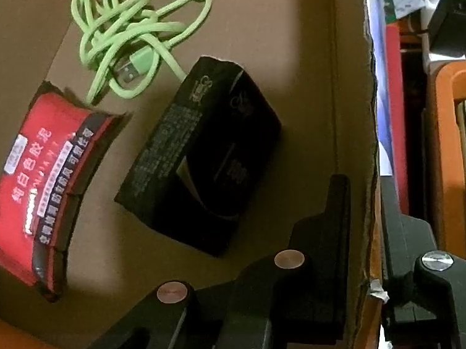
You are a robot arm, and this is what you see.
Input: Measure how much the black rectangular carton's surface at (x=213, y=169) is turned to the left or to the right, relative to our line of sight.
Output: 49° right
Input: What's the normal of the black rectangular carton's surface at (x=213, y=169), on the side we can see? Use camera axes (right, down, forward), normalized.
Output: (0.75, 0.31, -0.59)
